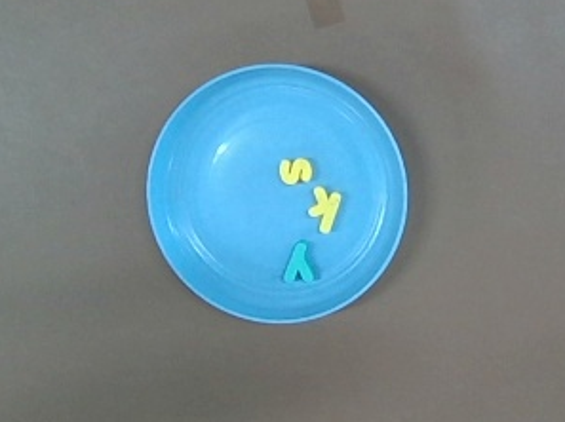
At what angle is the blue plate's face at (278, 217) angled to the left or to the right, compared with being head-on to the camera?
11° left
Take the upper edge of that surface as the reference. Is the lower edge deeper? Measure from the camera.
Yes
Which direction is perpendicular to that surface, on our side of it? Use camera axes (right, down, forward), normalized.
[-0.19, 0.14, -0.97]
